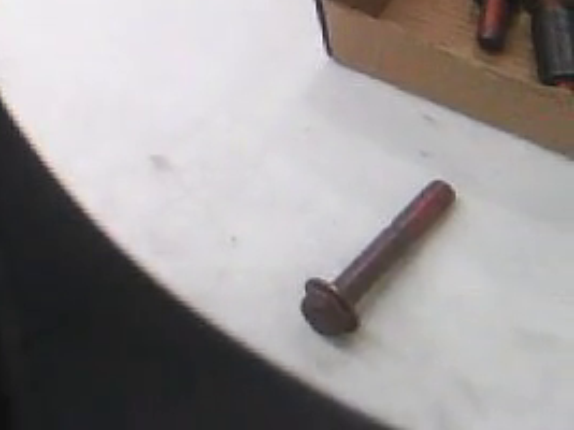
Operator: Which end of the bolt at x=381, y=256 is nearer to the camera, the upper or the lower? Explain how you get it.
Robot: Ends: upper x=449, y=184; lower x=313, y=328
Axis, lower to upper (right, down, forward): [0.62, -0.61, 0.50]
Result: The lower end
